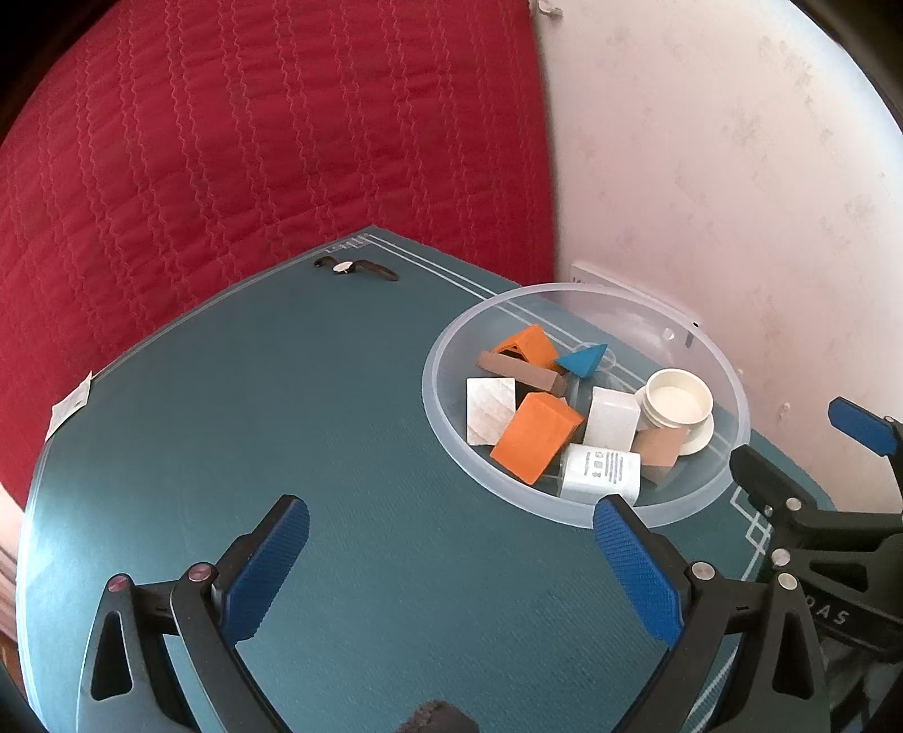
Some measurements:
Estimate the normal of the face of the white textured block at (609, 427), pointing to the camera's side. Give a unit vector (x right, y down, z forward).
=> [-0.39, 0.12, -0.91]
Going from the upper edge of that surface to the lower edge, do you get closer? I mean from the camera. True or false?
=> False
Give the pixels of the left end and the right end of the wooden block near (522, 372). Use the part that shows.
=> (478, 357) and (566, 387)
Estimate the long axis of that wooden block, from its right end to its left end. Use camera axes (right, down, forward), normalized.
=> [-0.75, -0.27, 0.60]
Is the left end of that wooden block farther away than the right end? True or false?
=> True
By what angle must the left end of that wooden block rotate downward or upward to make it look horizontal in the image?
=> Turn it 19 degrees down
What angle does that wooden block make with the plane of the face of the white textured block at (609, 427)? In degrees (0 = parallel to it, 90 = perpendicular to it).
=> 17 degrees
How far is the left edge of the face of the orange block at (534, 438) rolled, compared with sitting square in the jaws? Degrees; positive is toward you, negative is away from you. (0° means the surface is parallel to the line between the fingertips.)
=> -29
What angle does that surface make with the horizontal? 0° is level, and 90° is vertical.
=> 49 degrees
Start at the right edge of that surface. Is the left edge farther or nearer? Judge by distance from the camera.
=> Farther
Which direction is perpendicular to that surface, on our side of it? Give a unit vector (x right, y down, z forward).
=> [-0.49, -0.06, -0.87]
